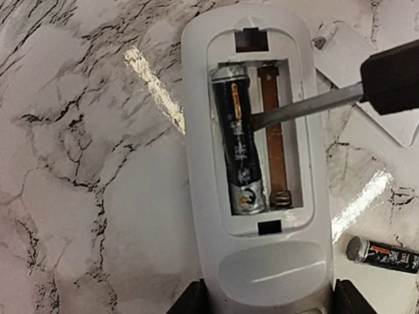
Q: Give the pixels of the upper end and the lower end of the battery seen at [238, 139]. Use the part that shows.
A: [224, 64] and [254, 214]
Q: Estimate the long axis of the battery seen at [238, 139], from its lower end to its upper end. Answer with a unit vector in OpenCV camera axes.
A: (-0.19, -0.98, 0.04)
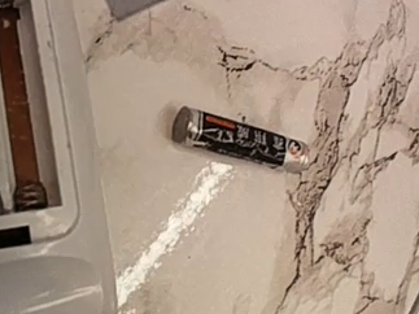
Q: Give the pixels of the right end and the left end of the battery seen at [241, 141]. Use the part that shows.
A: [309, 162] and [174, 120]
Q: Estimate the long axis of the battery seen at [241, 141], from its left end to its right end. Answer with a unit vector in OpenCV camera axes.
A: (0.85, 0.23, 0.47)
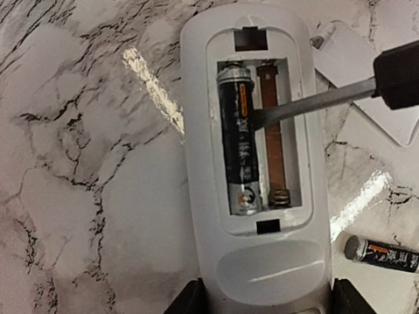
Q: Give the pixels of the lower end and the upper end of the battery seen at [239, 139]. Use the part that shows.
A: [245, 215] and [234, 63]
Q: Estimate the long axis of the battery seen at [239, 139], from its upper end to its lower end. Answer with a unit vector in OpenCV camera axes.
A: (0.07, 1.00, -0.03)
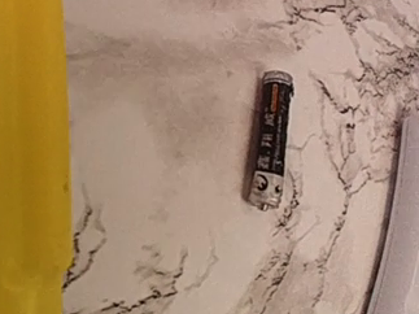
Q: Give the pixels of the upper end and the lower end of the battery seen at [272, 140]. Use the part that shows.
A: [277, 70] and [262, 209]
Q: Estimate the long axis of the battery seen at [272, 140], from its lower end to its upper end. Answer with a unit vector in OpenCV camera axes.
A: (0.16, -0.96, 0.22)
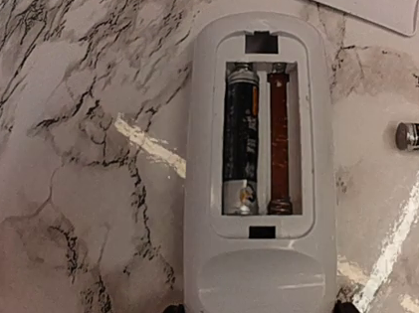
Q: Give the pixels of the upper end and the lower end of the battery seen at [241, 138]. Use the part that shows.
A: [243, 63] and [239, 214]
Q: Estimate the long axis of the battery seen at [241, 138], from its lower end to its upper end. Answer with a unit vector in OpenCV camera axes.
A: (0.04, -0.97, 0.23)
